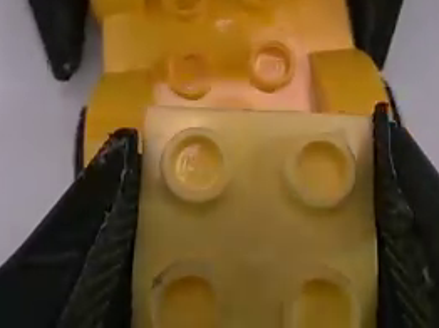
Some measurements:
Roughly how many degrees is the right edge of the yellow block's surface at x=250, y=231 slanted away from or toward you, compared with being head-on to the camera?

0 degrees

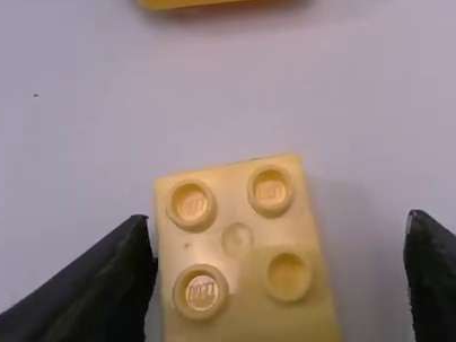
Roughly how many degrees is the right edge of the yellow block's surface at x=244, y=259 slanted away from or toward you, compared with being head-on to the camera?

0 degrees

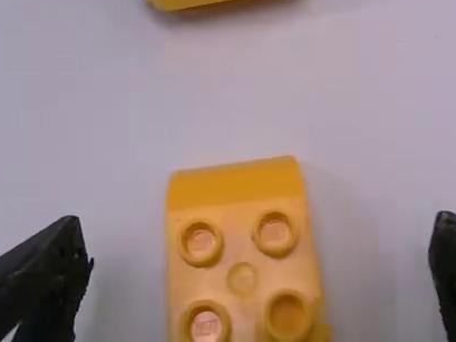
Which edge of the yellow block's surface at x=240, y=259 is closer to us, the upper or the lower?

Lower

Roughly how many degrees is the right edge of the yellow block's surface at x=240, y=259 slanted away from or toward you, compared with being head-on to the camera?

4 degrees toward

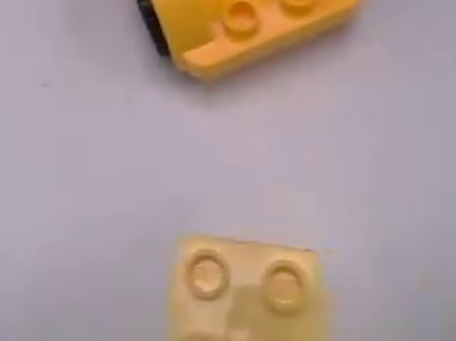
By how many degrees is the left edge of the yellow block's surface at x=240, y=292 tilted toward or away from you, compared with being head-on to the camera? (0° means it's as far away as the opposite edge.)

1 degree away

